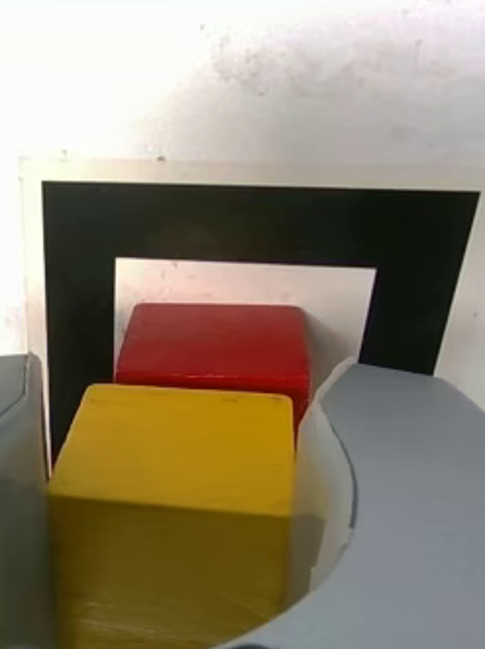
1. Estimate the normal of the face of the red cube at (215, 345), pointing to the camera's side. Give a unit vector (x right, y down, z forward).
x=0.06, y=-0.93, z=-0.35
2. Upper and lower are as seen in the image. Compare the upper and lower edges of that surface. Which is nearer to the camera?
Lower
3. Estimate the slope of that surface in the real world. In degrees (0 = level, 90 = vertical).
87 degrees
